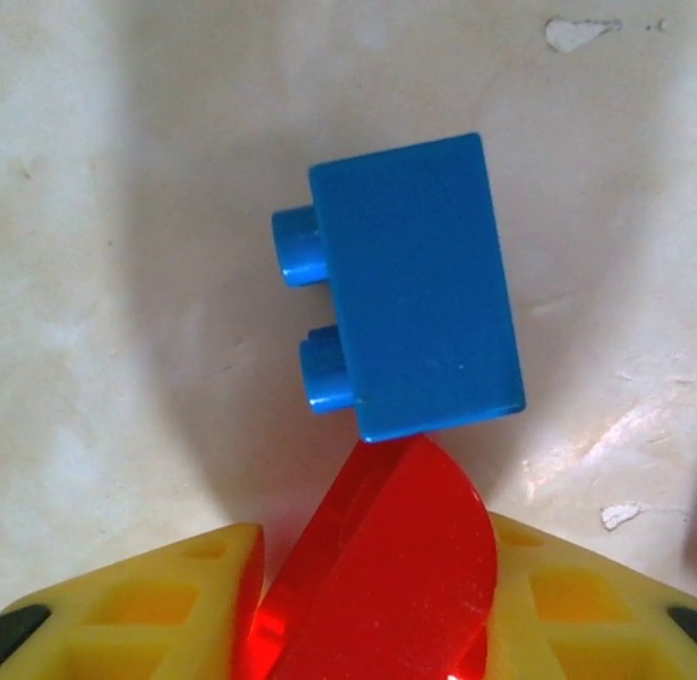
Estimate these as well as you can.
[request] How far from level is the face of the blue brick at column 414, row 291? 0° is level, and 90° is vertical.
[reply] 1°
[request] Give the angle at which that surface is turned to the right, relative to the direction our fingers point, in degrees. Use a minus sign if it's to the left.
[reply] 1
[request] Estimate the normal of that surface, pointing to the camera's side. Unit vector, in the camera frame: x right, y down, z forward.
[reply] x=0.01, y=0.09, z=-1.00
